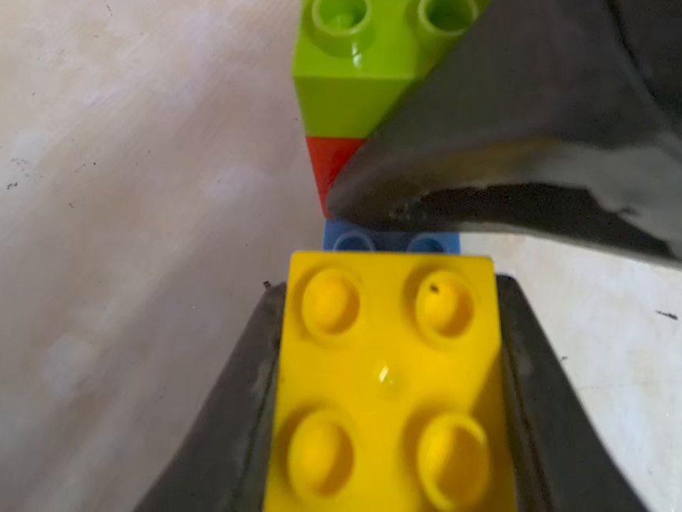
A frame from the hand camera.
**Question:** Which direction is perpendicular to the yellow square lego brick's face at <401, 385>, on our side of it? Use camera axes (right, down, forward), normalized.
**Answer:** [-0.03, -0.17, -0.99]

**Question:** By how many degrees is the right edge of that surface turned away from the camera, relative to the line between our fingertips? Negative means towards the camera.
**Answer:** 2

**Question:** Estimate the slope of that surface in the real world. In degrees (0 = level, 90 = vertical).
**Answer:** 7°

